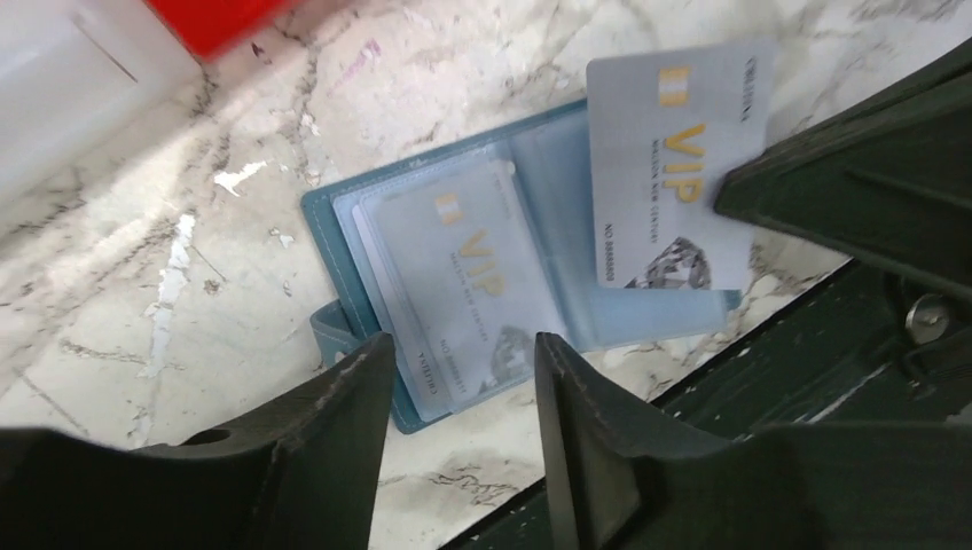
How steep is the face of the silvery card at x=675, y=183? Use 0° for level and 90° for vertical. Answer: 40 degrees
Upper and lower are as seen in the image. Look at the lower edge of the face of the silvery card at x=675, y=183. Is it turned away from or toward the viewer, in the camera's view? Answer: away from the viewer
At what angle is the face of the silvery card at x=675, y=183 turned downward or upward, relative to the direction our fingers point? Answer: 16 degrees upward
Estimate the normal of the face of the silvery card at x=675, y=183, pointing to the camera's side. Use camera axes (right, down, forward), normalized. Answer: (-0.27, 0.53, -0.81)
